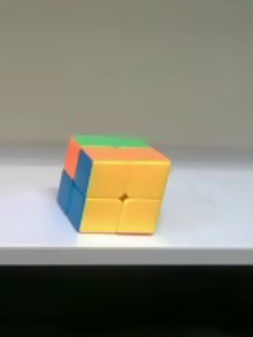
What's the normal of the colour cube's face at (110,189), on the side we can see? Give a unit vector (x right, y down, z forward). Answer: (0.36, 0.43, -0.83)
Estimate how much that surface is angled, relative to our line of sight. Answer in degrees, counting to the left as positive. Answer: -22
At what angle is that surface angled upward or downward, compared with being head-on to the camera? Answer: Down by 30 degrees
